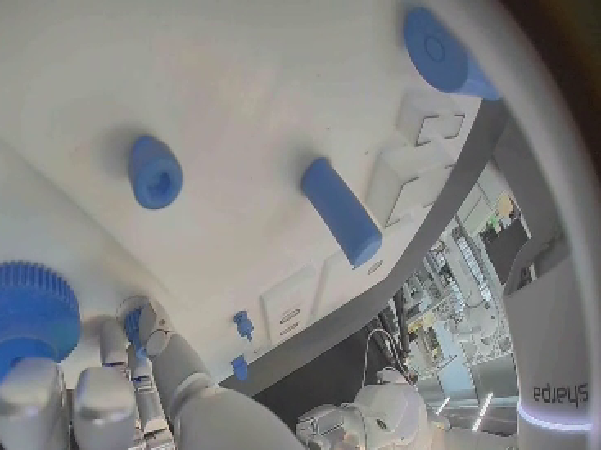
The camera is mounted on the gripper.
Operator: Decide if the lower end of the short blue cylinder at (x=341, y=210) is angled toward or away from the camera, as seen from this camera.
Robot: toward the camera
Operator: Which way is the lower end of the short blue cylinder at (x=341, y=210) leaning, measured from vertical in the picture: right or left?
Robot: right
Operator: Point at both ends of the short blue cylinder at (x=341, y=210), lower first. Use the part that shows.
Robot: (x=373, y=255) and (x=306, y=168)
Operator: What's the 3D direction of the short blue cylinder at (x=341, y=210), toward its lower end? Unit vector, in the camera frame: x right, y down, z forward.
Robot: [0.59, 0.67, -0.45]
